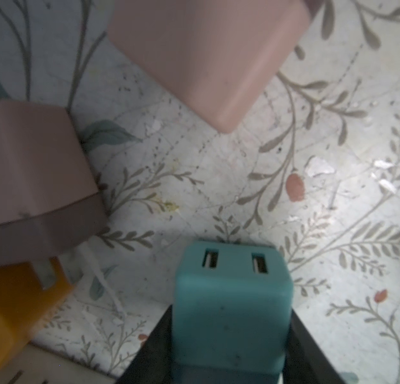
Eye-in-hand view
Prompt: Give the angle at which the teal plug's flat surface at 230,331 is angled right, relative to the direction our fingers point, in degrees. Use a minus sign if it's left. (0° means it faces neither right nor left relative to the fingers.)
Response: -2

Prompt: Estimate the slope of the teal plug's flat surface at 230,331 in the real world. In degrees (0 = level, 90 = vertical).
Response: 5°.

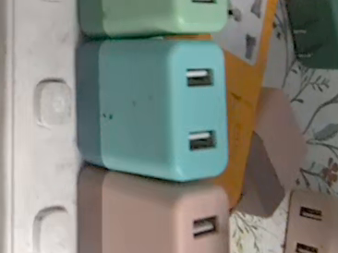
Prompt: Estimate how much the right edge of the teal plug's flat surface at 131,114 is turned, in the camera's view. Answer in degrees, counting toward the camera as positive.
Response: 43

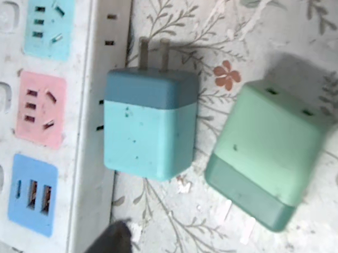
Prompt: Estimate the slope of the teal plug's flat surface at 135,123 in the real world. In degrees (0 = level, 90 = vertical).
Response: 3°.

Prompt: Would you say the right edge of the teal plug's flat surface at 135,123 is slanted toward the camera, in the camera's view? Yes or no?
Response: Yes.

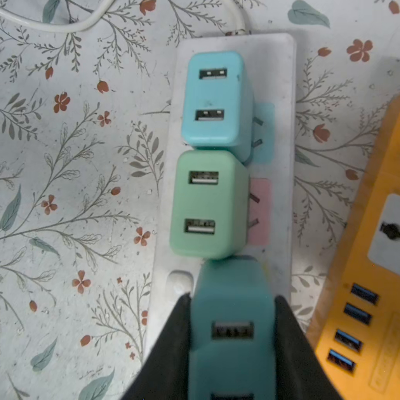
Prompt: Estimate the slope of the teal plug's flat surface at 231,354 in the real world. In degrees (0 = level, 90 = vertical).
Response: 11°.

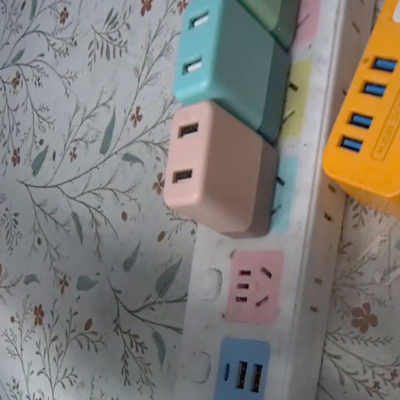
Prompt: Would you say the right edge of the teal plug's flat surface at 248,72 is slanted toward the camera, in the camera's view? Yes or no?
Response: No.

